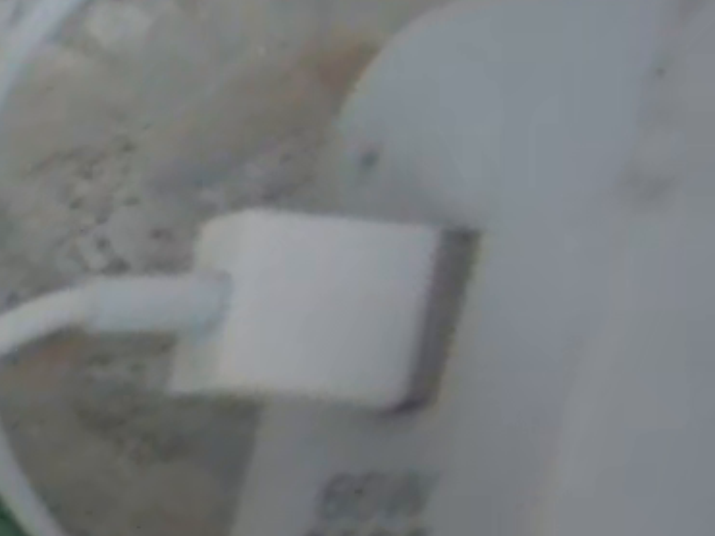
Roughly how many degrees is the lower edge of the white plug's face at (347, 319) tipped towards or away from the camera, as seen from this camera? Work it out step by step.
Normal (right, down, forward): x=0.14, y=-0.15, z=-0.98
Result: 7° towards the camera

